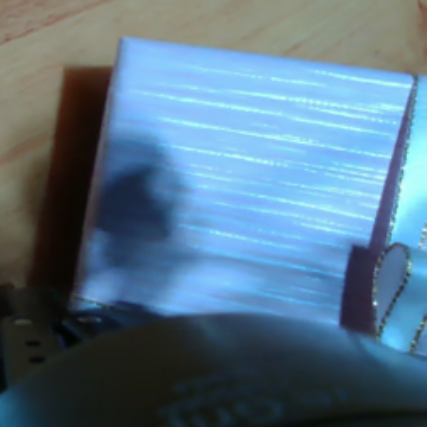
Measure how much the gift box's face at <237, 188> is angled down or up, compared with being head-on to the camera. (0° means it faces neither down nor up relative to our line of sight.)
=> 2° down
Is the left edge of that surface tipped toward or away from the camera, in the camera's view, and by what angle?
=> 6° toward the camera
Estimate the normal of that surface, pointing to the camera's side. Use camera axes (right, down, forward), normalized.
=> [0.09, 0.06, -0.99]
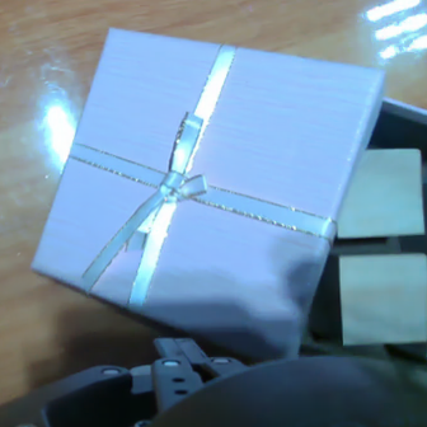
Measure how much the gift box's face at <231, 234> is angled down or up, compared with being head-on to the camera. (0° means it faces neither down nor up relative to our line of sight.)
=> 6° up
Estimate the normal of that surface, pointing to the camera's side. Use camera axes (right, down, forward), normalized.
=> [-0.19, -0.13, -0.97]
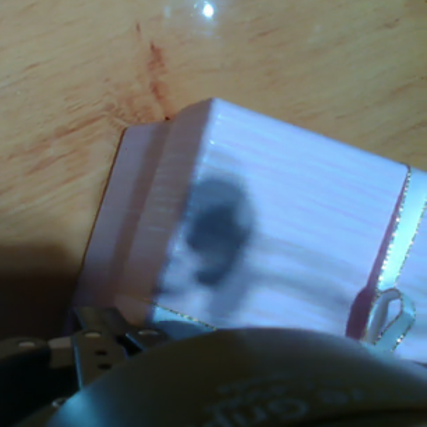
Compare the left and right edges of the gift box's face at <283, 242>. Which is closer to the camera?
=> The left edge
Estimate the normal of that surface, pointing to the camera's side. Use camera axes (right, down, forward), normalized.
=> [0.52, 0.06, -0.85]
